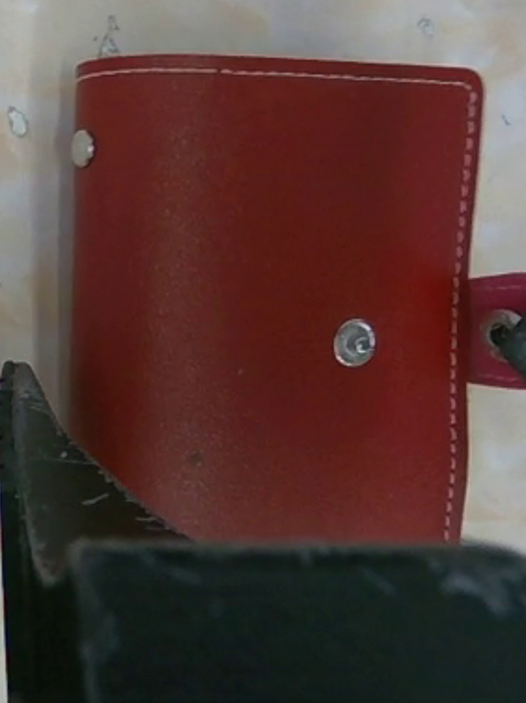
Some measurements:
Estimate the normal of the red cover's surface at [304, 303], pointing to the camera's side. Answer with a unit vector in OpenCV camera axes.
(0.46, 0.16, -0.87)
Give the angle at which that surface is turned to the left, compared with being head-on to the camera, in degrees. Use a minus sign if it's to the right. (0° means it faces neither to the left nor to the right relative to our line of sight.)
-30
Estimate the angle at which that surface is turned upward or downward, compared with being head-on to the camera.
down by 7 degrees
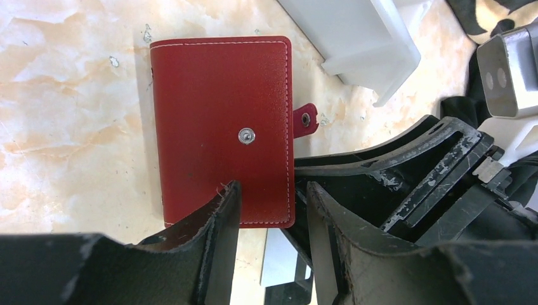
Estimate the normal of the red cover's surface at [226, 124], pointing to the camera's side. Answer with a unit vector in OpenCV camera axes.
(-0.02, 0.12, -0.99)
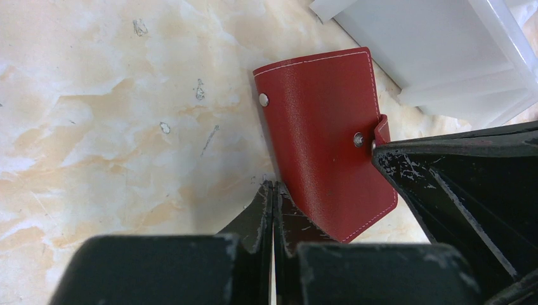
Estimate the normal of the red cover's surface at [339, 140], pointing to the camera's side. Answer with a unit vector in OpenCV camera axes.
(0.44, 0.04, -0.89)
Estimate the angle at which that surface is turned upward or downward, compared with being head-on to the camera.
down by 1 degree
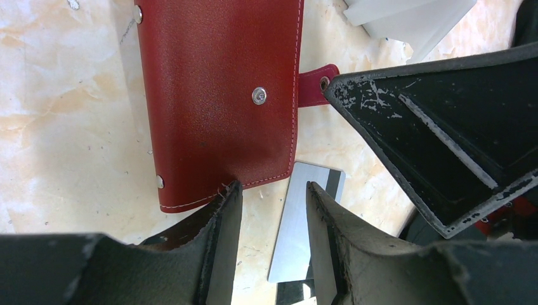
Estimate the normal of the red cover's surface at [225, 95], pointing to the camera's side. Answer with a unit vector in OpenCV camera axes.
(0.52, 0.27, -0.81)
